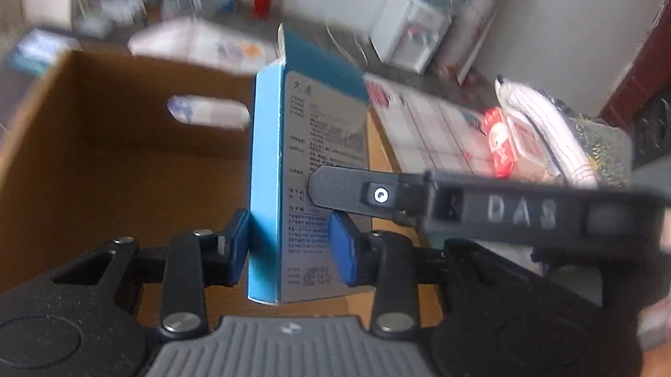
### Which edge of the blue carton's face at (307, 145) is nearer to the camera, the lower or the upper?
the lower edge

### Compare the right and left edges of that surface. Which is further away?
the right edge

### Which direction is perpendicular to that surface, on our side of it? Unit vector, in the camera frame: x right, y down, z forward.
[0.74, -0.23, -0.63]

